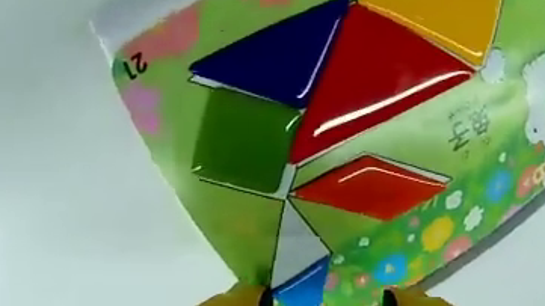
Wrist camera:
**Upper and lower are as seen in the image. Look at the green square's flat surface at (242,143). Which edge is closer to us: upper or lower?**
Upper.

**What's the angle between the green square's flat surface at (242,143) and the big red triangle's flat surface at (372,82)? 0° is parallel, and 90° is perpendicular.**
1 degree.

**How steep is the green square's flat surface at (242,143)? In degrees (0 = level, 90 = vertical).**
1 degree.

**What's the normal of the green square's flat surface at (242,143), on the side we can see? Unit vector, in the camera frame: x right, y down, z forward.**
(0.07, 0.28, -0.96)

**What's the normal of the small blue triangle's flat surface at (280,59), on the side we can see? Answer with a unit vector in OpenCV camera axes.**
(0.08, 0.27, -0.96)

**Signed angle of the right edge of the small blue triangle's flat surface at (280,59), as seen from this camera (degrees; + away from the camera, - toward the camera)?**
6

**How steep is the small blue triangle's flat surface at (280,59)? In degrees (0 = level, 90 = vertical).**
1 degree.

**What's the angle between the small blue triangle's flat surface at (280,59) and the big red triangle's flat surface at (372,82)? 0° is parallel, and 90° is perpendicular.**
0 degrees.

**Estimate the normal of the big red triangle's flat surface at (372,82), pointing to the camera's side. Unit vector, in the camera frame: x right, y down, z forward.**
(0.08, 0.27, -0.96)

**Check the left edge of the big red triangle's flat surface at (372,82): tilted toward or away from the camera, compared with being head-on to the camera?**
Toward.

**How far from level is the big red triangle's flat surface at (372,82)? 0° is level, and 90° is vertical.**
1 degree.

